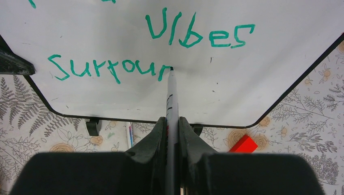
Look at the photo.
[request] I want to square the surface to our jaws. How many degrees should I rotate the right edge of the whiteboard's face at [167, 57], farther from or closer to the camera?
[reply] turn it closer to the camera by 1 deg
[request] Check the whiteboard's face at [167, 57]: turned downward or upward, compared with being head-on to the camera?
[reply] down
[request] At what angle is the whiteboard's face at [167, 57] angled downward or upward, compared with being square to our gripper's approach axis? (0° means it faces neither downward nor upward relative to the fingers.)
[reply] down by 2 deg
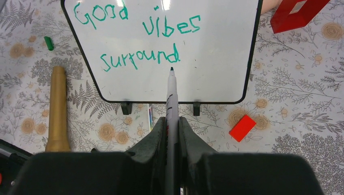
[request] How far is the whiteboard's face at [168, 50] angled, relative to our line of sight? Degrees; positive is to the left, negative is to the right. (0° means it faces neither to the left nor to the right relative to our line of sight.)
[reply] 11
